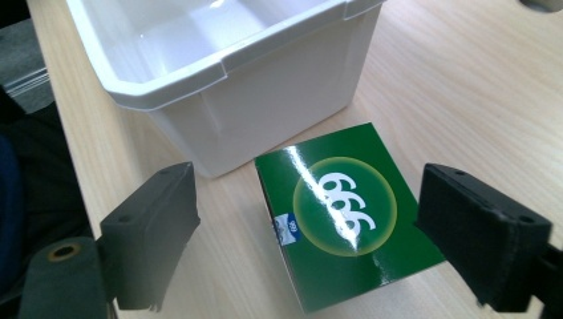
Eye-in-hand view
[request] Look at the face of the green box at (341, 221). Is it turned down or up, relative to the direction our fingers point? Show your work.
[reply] Normal (right, down, forward): x=-0.06, y=-0.44, z=-0.90
Fingers: x=-0.01, y=-0.31, z=0.95
Result: up
